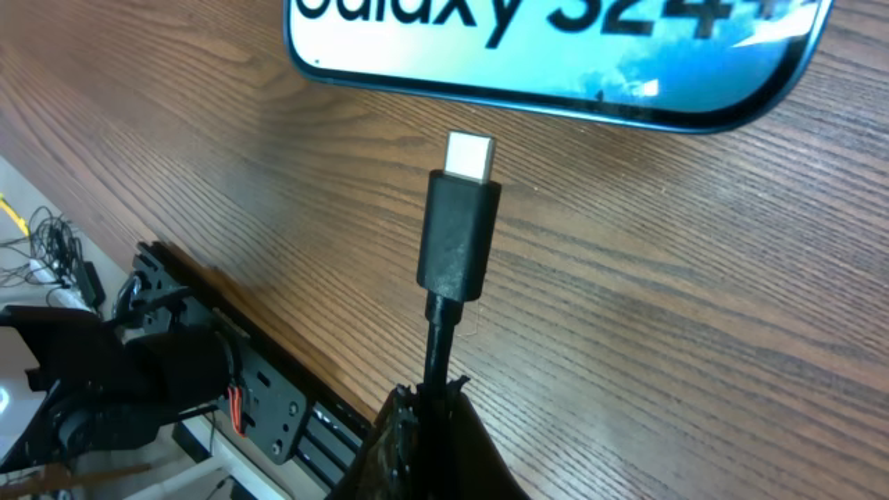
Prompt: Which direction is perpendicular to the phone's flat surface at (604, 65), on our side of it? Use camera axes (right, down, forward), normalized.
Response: x=-0.50, y=0.18, z=-0.85

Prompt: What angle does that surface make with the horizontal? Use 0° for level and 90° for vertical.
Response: 7°

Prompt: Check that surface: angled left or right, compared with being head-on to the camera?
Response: left

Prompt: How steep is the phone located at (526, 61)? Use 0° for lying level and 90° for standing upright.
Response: 0°

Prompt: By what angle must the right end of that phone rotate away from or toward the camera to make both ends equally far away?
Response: turn it away from the camera by 27°

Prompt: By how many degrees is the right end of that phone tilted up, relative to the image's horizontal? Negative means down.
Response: -5

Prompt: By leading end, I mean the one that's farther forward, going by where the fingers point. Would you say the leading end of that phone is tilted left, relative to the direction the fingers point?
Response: yes

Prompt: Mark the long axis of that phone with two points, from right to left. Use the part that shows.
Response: (802, 86) and (285, 40)

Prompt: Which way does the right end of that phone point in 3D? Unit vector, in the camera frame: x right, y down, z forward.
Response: x=0.86, y=0.27, z=-0.43

